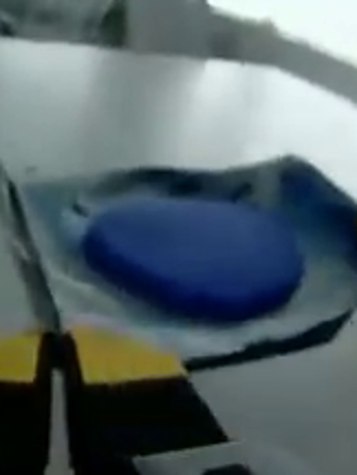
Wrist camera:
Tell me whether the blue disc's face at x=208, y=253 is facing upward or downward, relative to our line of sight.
Up.

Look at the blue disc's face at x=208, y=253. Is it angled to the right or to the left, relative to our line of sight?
Right.

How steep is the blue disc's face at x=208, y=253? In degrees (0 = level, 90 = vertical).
1°.

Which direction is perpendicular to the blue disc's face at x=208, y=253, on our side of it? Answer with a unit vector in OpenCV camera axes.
x=0.33, y=-0.80, z=-0.50

